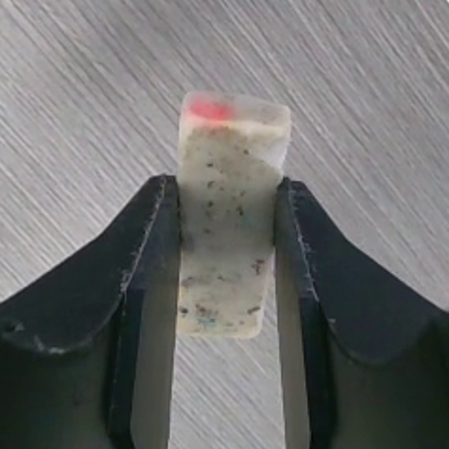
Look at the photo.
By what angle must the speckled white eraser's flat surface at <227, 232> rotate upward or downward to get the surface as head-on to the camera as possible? Turn it 36° up.
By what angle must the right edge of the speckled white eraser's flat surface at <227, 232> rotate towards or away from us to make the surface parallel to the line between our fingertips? Turn it 2° towards us.
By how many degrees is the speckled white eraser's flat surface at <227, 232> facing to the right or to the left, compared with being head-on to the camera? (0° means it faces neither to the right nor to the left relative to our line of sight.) 1° right.
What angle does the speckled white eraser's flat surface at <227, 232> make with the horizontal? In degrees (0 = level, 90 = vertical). 21°.
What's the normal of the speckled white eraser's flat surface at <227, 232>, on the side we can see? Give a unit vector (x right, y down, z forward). (0.02, 0.58, -0.81)
